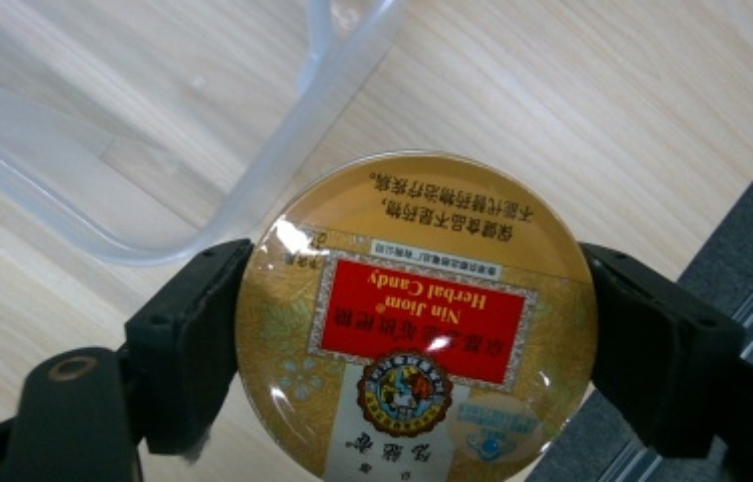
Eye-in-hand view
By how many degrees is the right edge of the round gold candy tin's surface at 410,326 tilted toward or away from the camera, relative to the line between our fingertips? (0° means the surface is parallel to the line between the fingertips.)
0°
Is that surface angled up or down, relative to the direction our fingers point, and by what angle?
up by 11°
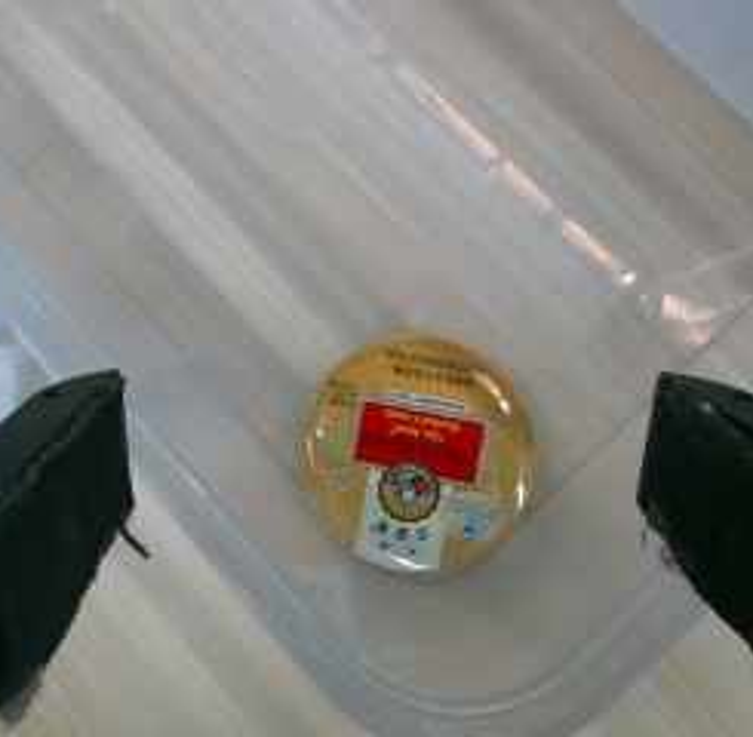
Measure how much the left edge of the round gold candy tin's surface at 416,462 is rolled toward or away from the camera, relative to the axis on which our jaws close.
away from the camera by 4°
